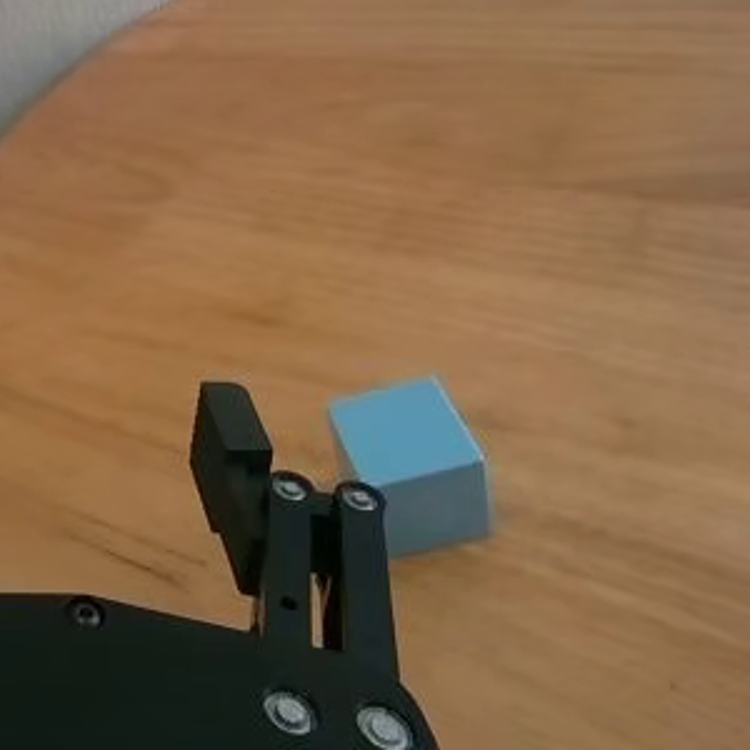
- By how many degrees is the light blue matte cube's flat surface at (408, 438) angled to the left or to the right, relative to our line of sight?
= left by 5 degrees
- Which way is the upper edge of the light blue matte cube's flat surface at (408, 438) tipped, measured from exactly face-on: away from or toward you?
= away
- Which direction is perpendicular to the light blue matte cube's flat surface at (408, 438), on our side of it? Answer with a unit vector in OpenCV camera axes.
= (-0.09, -0.67, -0.74)
